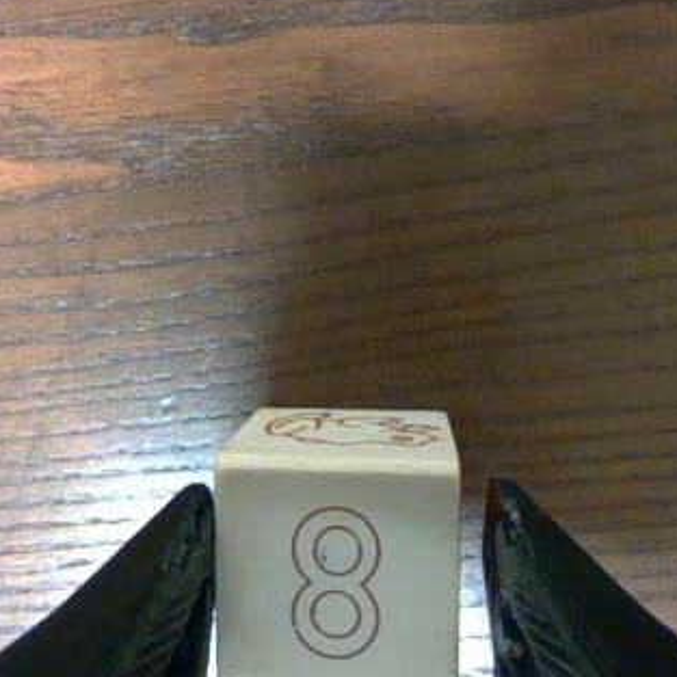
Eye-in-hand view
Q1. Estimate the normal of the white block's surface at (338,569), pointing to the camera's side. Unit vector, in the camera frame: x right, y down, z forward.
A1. (-0.04, 0.10, -0.99)

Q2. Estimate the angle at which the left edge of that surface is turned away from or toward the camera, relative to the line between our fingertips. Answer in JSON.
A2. {"direction": "away", "degrees": 2}

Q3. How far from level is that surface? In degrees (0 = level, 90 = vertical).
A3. 3°.

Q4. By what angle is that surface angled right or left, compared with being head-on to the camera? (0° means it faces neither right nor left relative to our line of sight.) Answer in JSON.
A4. {"direction": "left", "degrees": 2}

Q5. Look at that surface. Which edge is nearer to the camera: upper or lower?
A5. The upper edge.

